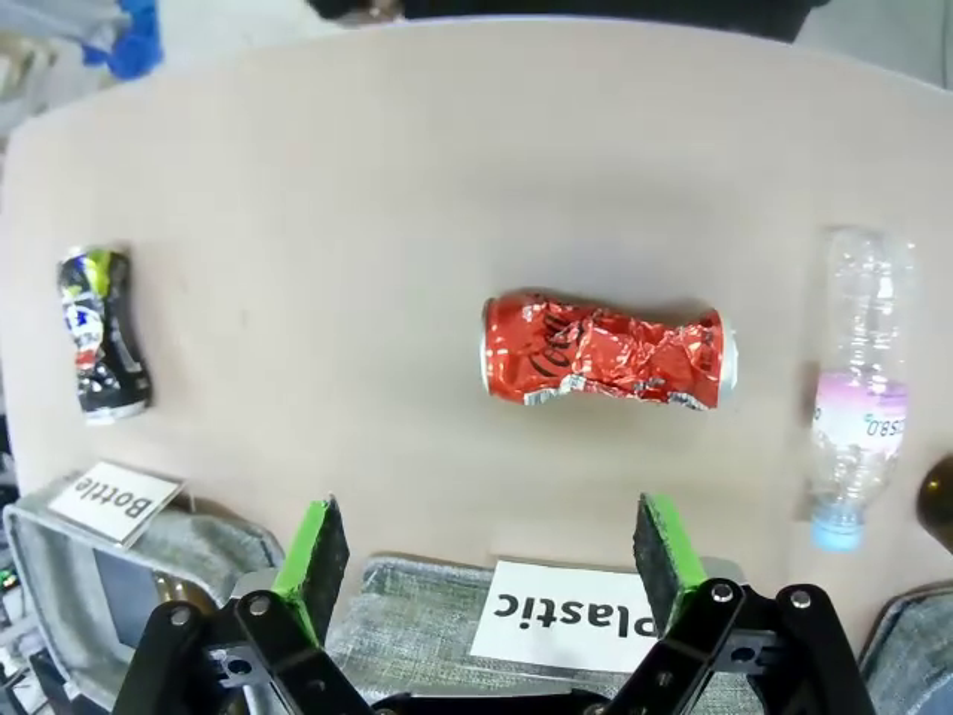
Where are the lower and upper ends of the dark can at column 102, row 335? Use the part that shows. column 123, row 419 and column 86, row 249
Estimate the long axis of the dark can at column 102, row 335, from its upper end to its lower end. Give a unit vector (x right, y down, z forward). (0.20, 0.97, 0.14)
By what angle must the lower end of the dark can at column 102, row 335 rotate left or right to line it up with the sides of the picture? turn it 12° left
